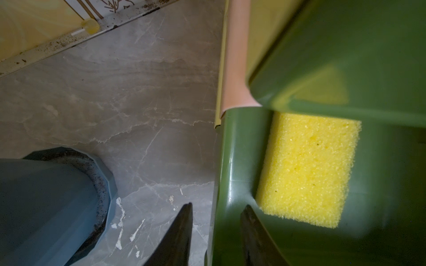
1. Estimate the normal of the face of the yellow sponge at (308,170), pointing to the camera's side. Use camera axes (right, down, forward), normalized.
(0.01, 0.03, -1.00)
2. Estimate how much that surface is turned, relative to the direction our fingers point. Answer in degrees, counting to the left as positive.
-2
